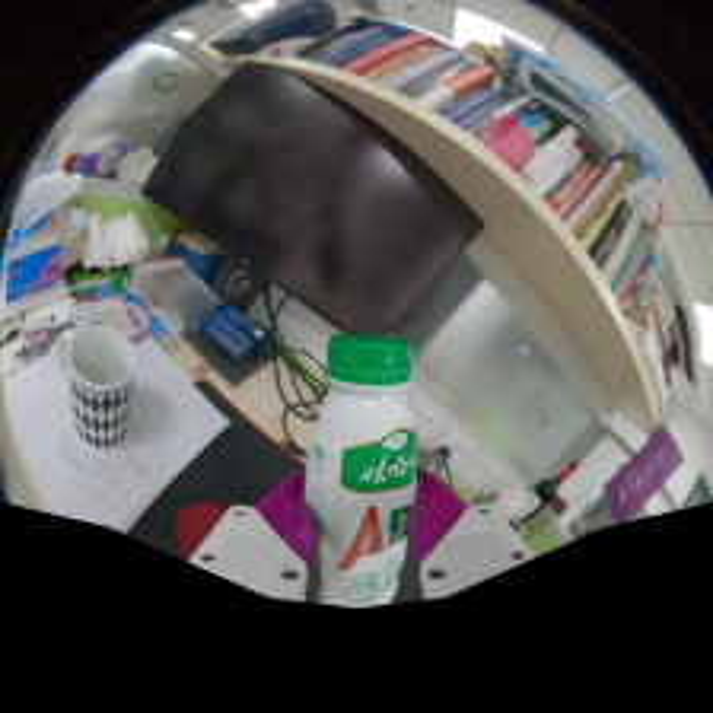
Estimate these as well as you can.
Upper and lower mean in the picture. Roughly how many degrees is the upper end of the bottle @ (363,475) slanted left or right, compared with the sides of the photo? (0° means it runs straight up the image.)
Right by 2°
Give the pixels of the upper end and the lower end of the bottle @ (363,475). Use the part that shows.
(368,336) and (357,606)
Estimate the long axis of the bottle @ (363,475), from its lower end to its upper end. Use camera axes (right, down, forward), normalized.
(0.03, -1.00, 0.03)
